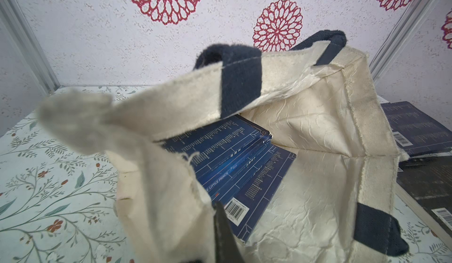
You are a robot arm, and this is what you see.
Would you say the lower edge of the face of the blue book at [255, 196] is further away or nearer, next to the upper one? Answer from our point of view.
Nearer.
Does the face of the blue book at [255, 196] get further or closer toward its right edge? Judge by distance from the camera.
Further.
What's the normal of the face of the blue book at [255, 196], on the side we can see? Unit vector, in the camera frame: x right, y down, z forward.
(0.17, -0.72, -0.68)
